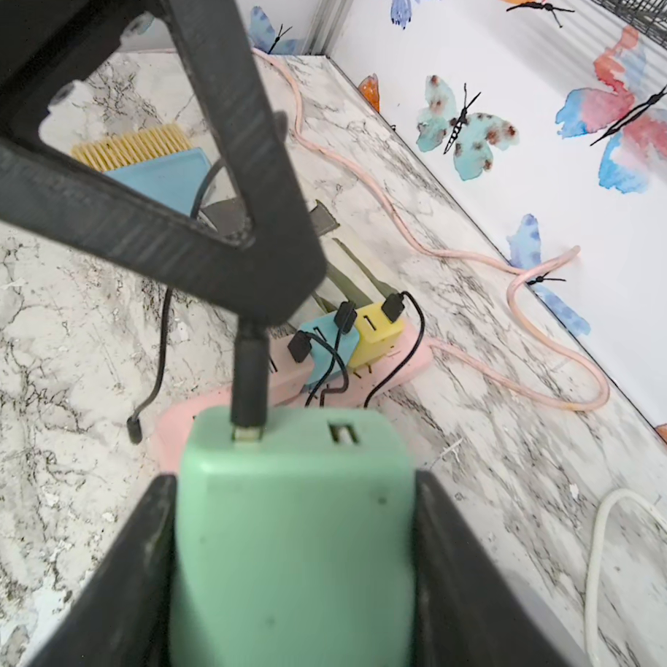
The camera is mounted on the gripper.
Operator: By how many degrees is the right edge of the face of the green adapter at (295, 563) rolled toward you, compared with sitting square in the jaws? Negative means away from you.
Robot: -5
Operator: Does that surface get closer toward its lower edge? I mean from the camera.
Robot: No.
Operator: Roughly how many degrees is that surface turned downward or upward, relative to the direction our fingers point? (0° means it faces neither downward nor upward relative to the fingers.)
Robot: Upward by 31°.
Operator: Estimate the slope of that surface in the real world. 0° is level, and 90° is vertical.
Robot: 42°.
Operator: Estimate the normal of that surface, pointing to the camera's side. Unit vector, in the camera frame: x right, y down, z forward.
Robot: [0.18, 0.13, -0.97]
